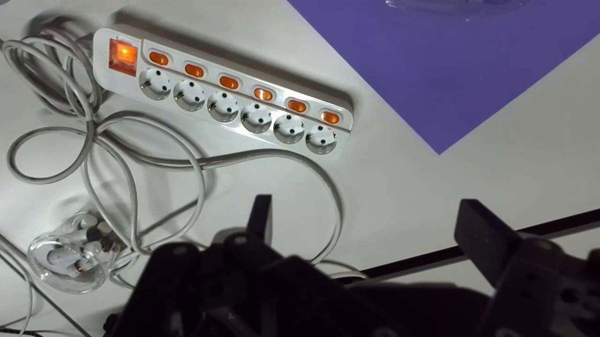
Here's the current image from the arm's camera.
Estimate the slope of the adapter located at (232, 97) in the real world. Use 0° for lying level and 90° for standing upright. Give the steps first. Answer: Ends: right (349, 137); left (91, 48)
Axis, left to right (right, down, forward): x=0.94, y=0.30, z=0.16
Up: x=-0.06, y=0.48, z=-0.87
Result: 3 degrees.
